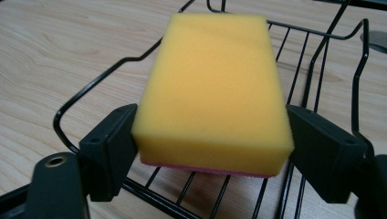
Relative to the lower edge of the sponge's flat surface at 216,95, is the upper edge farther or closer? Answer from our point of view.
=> farther
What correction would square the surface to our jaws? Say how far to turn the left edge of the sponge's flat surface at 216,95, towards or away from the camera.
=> turn it towards the camera by 1 deg
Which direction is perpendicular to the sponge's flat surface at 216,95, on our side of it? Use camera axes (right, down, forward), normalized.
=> [0.00, -0.56, -0.83]
